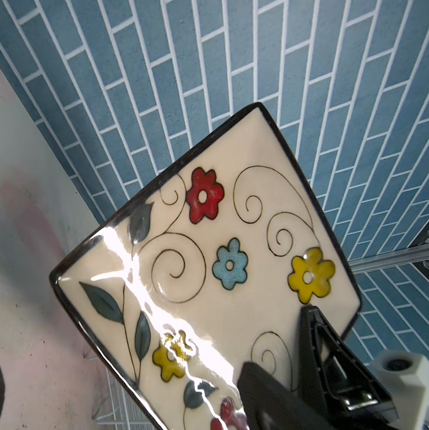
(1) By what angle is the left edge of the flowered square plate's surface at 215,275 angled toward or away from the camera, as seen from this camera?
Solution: 37° toward
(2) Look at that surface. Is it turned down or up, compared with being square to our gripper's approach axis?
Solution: Up
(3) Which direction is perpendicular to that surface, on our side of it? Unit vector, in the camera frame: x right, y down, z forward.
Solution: [0.60, -0.08, -0.80]
